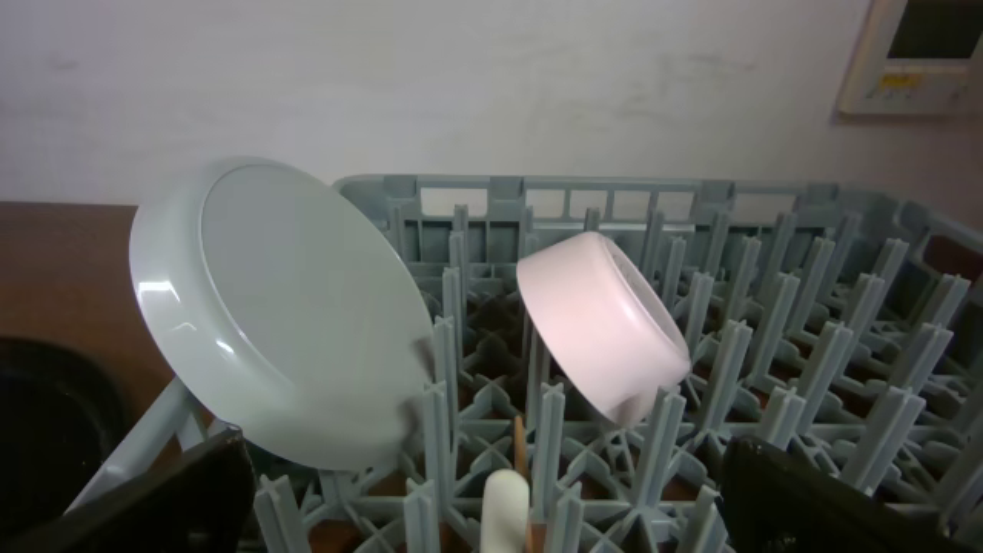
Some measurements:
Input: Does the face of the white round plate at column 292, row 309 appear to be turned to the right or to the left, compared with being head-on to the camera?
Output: to the right
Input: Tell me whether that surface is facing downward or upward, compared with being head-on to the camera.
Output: upward
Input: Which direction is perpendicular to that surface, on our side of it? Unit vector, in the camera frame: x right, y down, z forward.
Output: (0.81, -0.50, -0.32)
